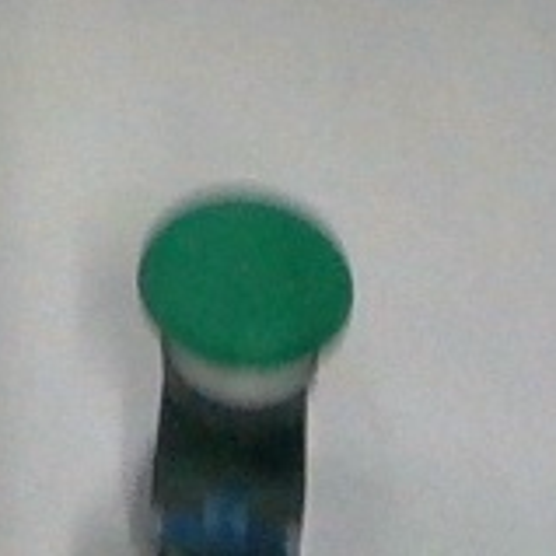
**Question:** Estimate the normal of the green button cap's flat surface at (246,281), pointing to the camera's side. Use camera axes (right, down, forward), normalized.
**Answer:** x=0.06, y=-0.61, z=-0.79

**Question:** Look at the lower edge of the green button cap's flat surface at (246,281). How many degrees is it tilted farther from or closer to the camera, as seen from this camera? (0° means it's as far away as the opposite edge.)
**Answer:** 38° closer

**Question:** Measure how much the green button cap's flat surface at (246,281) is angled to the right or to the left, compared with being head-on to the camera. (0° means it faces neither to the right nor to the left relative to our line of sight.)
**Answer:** 3° right

